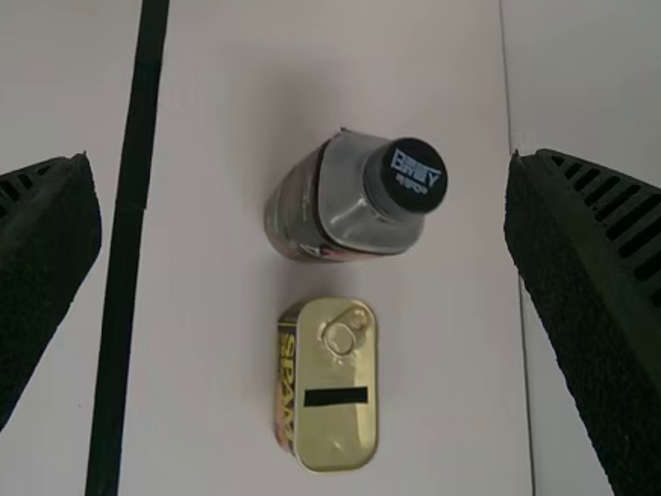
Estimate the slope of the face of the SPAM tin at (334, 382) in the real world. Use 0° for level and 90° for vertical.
1 degree
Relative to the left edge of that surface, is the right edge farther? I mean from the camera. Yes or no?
Yes
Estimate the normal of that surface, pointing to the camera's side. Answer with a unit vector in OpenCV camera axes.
(0.35, -0.08, -0.93)
